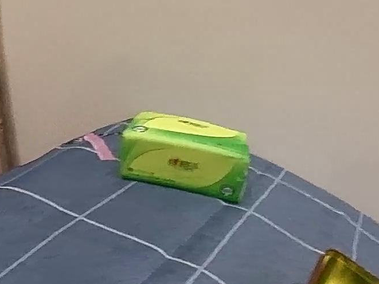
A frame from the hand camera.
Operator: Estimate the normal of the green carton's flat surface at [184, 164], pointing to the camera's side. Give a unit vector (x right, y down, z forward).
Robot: (-0.11, 0.32, -0.94)
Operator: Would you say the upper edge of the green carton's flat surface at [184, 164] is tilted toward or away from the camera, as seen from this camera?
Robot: Toward
